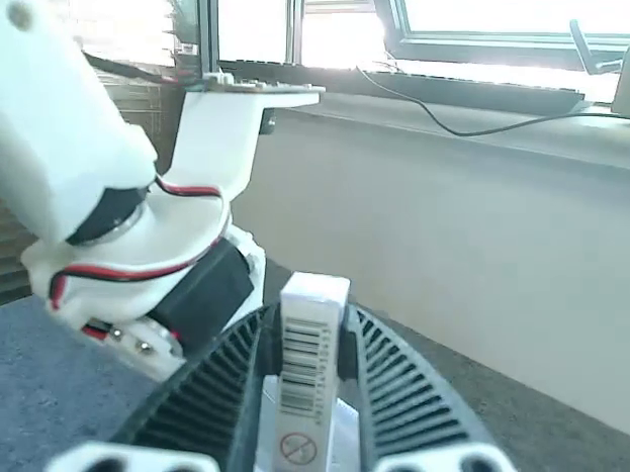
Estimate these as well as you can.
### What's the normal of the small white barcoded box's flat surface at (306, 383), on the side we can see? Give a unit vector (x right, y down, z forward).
x=-0.19, y=0.20, z=-0.96

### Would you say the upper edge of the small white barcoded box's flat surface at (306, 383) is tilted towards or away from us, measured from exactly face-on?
towards

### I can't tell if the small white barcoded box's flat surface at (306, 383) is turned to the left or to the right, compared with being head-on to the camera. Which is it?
left

